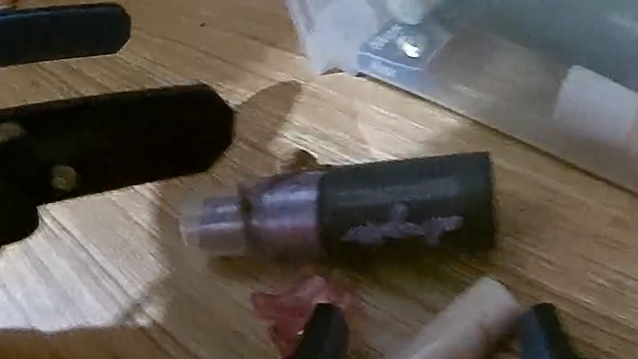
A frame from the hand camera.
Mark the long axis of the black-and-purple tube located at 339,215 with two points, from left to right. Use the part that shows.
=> 182,232 and 495,197
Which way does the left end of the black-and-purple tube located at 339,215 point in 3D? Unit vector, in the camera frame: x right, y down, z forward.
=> [-0.92, 0.12, 0.37]
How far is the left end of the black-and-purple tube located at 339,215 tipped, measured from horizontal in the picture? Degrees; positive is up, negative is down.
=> -6
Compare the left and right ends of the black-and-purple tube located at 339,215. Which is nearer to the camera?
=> the right end
